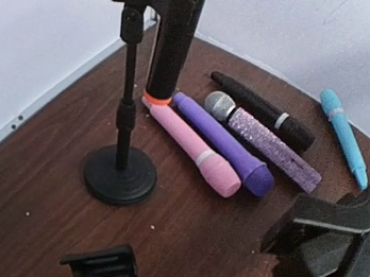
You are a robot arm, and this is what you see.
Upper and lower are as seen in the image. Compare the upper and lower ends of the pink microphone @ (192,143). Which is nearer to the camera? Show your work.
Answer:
Ends: lower (235,192); upper (146,97)
Axis, upper to lower (right, down, forward): (0.58, 0.61, -0.55)
Result: The lower end.
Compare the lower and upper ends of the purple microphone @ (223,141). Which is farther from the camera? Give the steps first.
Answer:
Ends: lower (268,191); upper (175,95)
Axis, upper to lower (right, down, forward): (0.57, 0.60, -0.56)
Result: The upper end.
